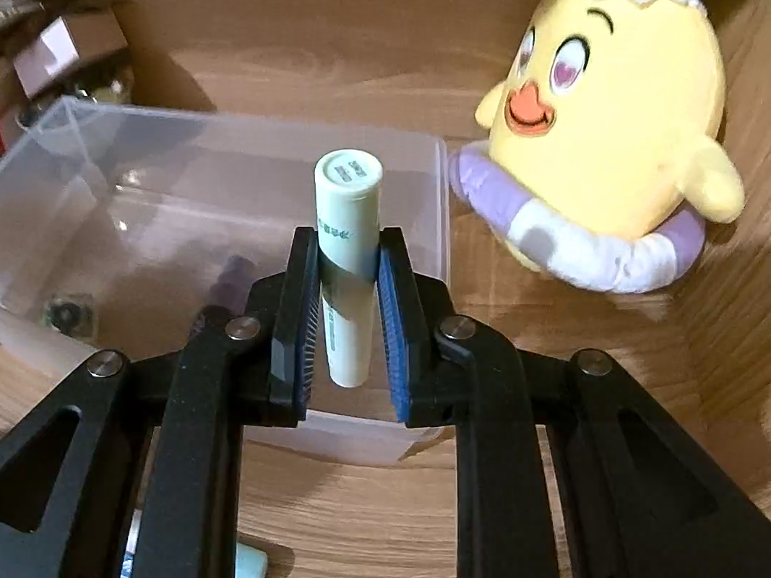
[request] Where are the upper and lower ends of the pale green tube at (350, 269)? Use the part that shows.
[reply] (347, 149) and (352, 388)
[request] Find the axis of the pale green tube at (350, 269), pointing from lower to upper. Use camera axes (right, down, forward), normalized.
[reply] [0.04, -0.64, -0.77]
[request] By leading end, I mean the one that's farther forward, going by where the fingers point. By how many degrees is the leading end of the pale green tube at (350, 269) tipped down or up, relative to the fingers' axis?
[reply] 74 degrees down
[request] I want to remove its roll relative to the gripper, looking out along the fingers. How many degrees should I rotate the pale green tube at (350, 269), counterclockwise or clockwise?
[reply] Turn it 2 degrees clockwise
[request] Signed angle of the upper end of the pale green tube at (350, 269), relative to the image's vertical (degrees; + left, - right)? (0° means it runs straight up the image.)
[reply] 1
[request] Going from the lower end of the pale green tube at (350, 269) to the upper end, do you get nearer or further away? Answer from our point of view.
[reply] Nearer
